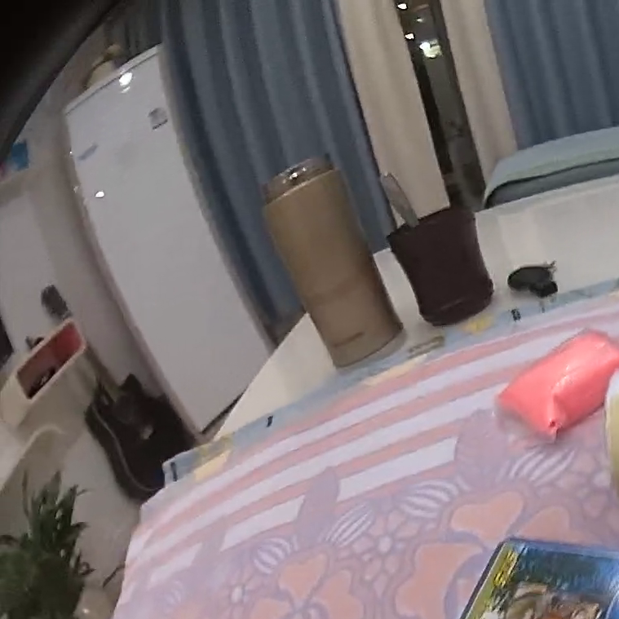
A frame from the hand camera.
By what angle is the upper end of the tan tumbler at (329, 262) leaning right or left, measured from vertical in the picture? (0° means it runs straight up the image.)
23 degrees left.

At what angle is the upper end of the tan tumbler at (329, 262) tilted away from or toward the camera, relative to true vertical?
1 degree toward.

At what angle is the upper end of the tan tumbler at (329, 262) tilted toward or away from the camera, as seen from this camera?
6 degrees toward.

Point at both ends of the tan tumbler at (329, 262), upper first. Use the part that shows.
(292, 166) and (373, 358)

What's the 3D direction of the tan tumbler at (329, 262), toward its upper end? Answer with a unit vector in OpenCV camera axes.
x=-0.48, y=-0.86, z=-0.17

